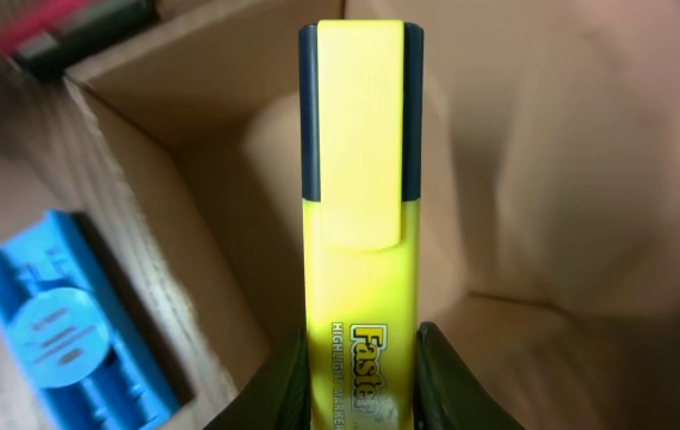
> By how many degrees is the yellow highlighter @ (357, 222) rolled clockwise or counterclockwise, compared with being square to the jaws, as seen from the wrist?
CCW by 1°
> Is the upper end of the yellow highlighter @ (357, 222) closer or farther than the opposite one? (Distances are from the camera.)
closer
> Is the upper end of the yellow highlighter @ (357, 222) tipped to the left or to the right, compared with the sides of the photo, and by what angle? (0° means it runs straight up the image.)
left by 1°
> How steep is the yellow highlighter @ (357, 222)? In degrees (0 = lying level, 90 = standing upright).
17°
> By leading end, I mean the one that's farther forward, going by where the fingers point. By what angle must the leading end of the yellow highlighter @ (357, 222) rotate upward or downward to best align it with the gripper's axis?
turn it down by 75°
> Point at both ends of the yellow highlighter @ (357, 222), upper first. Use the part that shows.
(353, 20) and (361, 429)
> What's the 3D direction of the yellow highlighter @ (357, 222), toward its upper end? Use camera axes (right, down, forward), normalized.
[-0.03, -0.99, -0.16]
